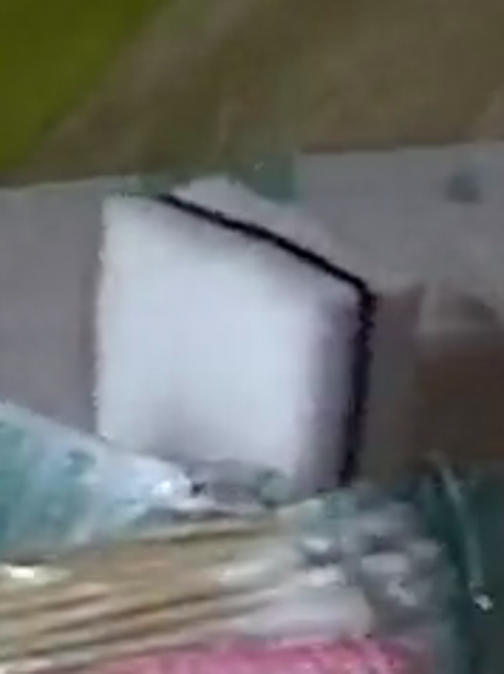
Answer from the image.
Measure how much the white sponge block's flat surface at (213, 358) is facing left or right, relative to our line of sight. 48 degrees left
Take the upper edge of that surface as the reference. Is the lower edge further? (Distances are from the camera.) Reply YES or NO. YES
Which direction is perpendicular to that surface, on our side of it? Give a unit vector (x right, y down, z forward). (-0.71, 0.18, -0.68)
